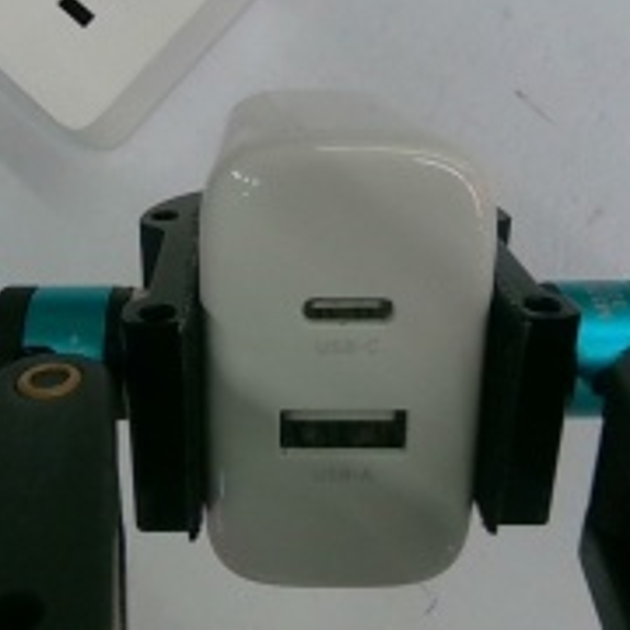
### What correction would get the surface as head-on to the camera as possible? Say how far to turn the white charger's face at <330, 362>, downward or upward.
turn it upward by 24 deg

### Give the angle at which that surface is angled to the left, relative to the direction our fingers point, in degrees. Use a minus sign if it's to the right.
2

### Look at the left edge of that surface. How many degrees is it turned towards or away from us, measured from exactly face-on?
towards us by 5 deg

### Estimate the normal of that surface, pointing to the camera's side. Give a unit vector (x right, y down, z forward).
[0.06, 0.35, -0.93]

